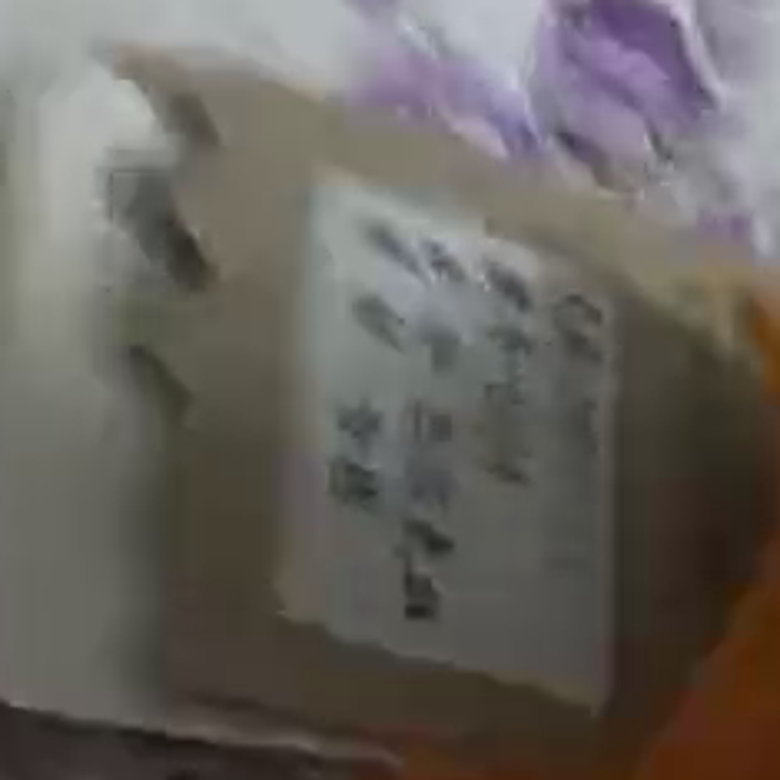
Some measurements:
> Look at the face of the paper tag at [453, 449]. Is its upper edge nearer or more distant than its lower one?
More distant
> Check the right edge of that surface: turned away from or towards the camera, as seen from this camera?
Away
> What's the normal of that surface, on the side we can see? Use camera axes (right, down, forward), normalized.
(0.42, -0.47, -0.78)
